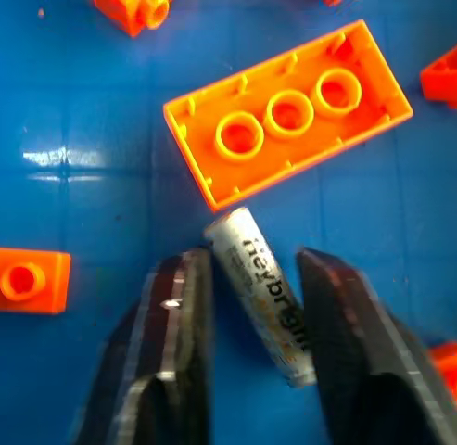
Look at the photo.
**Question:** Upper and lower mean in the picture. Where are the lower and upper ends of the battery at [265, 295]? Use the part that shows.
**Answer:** [307, 385] and [226, 214]

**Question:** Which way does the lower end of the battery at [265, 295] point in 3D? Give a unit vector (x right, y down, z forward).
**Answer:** [0.43, 0.90, 0.02]

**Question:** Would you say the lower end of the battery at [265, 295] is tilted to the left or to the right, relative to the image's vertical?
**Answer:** right

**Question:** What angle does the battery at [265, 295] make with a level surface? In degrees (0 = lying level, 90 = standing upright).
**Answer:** 3 degrees

